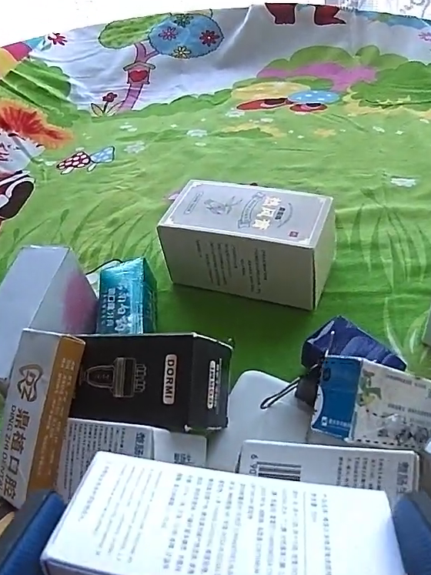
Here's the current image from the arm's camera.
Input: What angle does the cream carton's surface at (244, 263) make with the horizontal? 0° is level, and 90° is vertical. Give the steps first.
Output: Normal (right, down, forward): (-0.37, 0.68, -0.63)
Up: (-0.14, -0.68, -0.72)
Result: 88°
